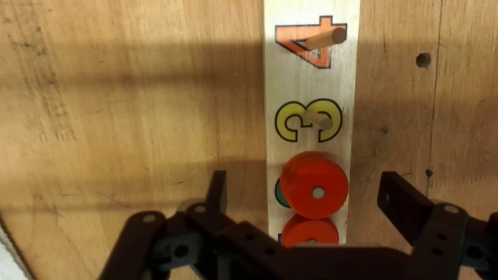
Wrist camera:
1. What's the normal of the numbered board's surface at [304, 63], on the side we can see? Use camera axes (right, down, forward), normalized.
(0.05, 0.23, -0.97)
